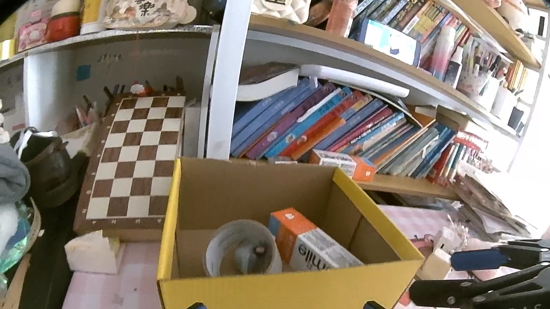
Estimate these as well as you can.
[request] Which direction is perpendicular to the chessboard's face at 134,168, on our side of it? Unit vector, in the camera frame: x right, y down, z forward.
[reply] (0.25, -0.63, -0.73)
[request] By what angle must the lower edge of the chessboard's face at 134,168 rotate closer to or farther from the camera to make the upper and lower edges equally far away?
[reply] turn it 38° farther from the camera
